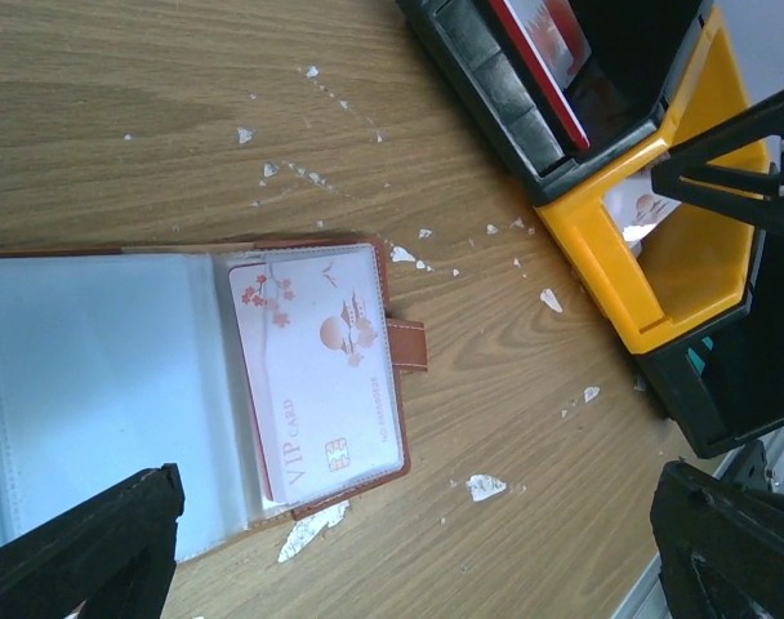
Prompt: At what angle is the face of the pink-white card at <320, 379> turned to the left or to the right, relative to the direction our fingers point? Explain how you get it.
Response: Normal (right, down, forward): [0.54, -0.05, -0.84]
Fingers: [0.03, -0.42, 0.91]
Result: 38 degrees right

